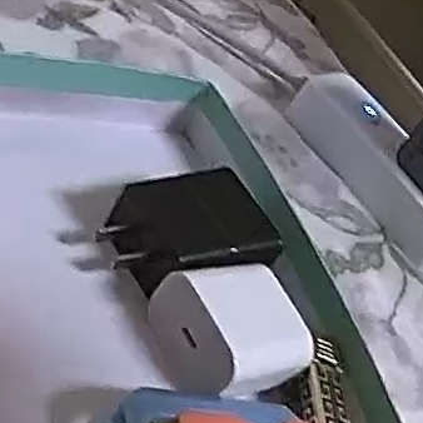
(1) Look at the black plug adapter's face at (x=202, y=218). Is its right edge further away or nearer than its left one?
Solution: further away
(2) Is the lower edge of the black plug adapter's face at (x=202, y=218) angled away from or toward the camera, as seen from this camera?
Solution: toward the camera
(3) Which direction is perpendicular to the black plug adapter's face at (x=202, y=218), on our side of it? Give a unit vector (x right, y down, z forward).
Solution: [0.40, -0.65, -0.65]
